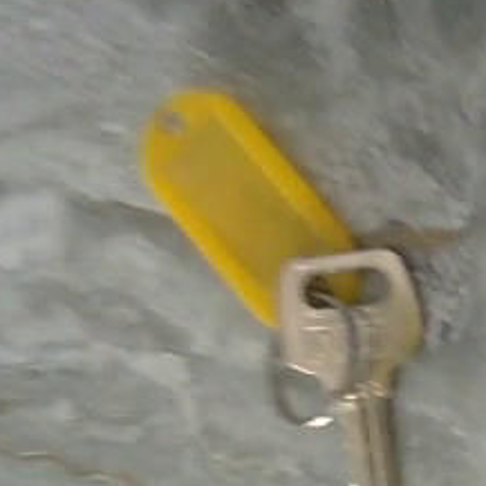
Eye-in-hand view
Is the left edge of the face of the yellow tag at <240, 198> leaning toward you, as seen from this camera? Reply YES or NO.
NO
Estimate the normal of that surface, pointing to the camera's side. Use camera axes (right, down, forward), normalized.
(-0.50, 0.03, -0.86)
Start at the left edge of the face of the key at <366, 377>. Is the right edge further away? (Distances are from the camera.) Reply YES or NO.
NO
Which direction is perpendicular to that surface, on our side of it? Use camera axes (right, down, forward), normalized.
(-0.51, 0.07, -0.86)
